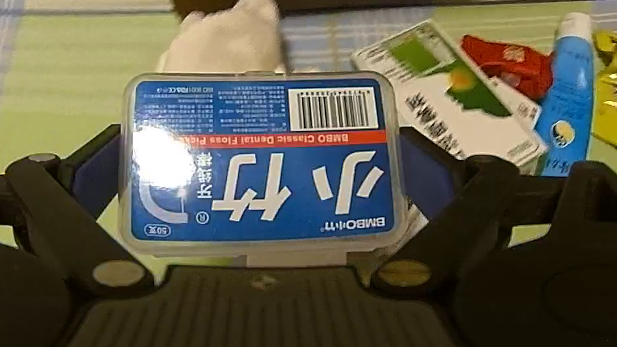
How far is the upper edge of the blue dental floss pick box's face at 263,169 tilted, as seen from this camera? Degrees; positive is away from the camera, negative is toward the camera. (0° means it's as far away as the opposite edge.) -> 10
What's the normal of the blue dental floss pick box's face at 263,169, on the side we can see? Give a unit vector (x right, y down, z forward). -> x=0.13, y=-0.17, z=-0.98
